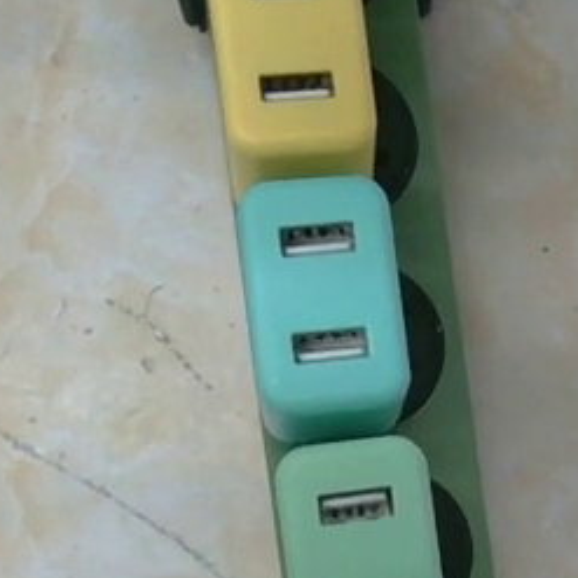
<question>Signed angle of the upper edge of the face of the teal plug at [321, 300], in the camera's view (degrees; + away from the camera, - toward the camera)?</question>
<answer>15</answer>
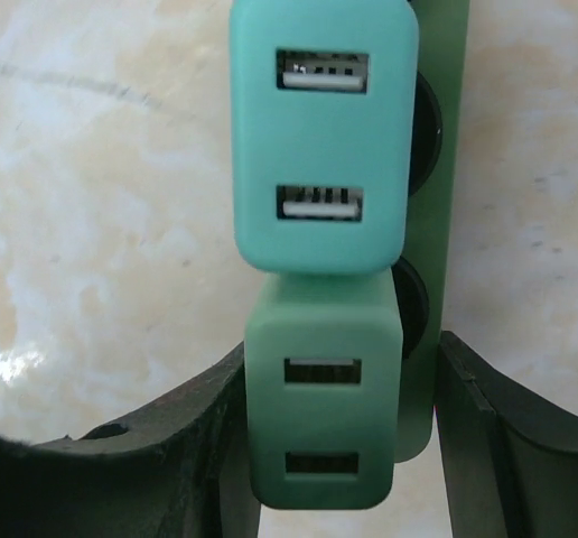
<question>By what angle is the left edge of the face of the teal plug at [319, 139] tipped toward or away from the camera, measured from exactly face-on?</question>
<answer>3 degrees away</answer>
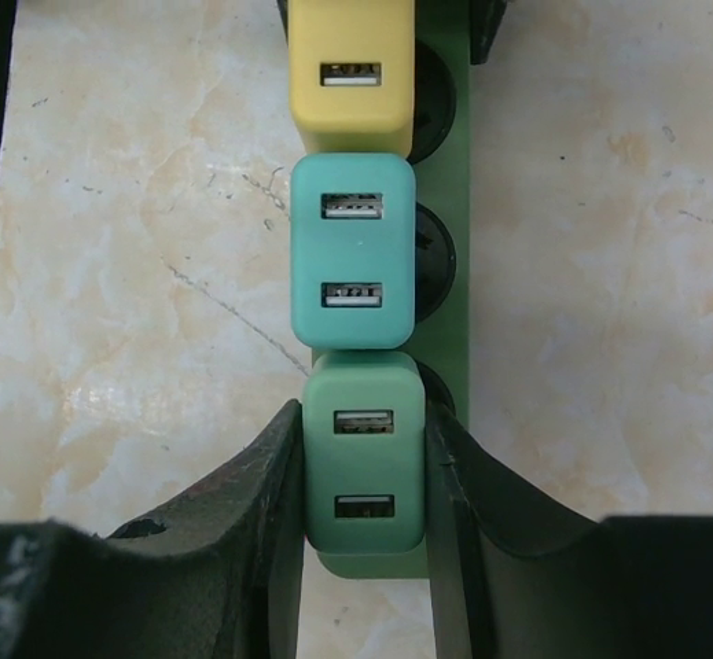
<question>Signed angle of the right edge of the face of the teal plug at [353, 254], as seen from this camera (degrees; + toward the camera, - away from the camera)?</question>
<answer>1</answer>
